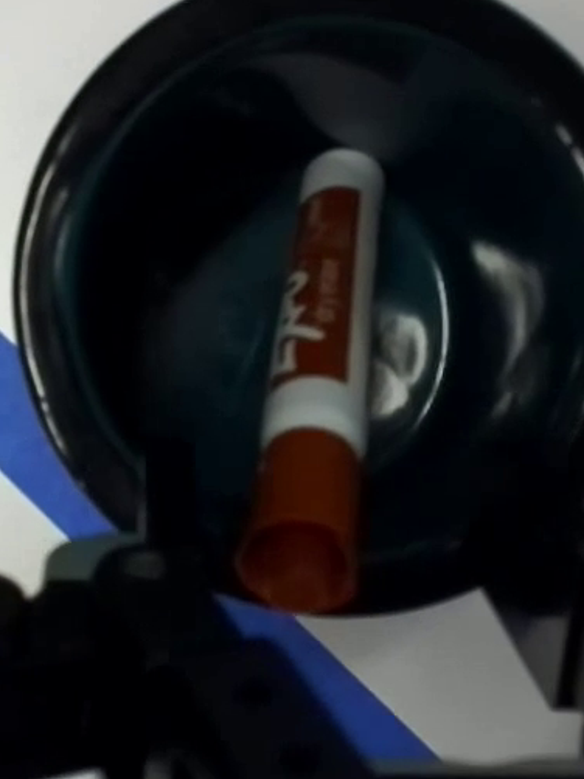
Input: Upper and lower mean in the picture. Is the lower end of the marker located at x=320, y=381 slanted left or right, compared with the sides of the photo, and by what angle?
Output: 6° left
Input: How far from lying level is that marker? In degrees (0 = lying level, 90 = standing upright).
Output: 47°
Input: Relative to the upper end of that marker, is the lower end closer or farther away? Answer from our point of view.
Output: Closer
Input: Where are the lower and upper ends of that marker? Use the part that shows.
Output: x=296, y=612 and x=344, y=149
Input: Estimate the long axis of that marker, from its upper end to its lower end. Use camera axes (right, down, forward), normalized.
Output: [-0.08, 0.63, -0.77]
